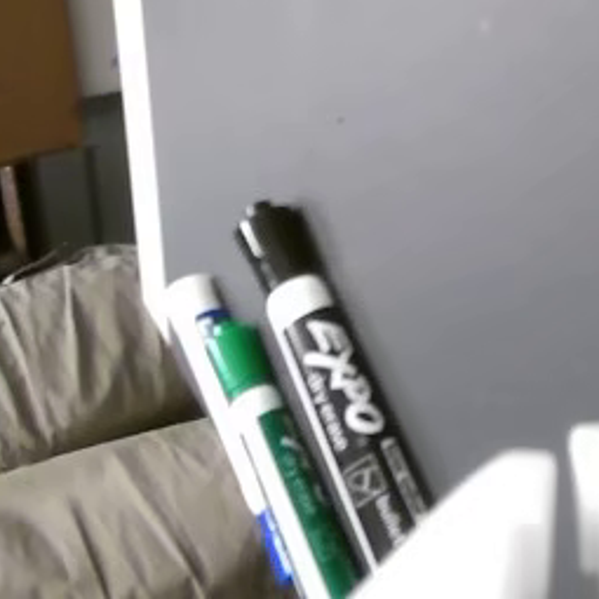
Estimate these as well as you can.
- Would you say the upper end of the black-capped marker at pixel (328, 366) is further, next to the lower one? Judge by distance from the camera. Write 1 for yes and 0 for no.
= 1
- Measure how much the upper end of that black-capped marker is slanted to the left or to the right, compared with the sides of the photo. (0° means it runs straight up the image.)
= 22° left
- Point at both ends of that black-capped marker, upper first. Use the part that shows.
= (261, 201) and (403, 551)
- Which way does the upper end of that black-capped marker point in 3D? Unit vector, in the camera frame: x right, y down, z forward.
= [-0.38, -0.87, 0.31]
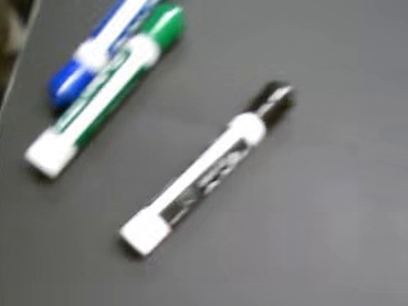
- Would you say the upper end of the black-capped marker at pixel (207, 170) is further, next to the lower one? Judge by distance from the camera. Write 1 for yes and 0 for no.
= 1
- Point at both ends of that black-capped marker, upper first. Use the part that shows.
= (291, 85) and (131, 247)
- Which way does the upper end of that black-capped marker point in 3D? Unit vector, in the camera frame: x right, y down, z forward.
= [0.69, -0.66, 0.29]
